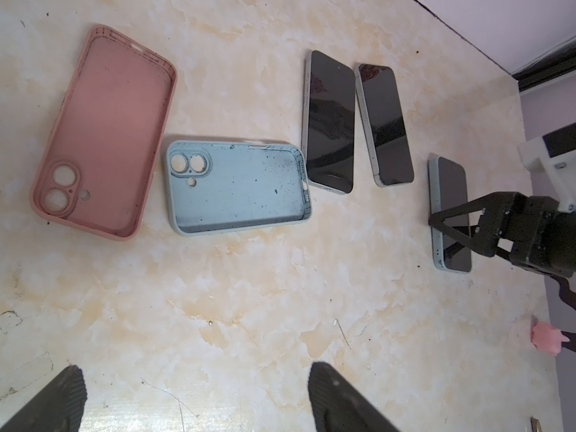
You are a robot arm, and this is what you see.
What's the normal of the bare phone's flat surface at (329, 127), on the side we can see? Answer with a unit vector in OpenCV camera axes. (0.66, -0.15, -0.74)
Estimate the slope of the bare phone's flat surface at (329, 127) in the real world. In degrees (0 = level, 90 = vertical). 1 degree.
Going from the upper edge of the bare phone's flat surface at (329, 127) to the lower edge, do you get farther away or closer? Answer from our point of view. Closer.
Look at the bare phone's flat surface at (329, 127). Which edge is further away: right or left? The right edge.
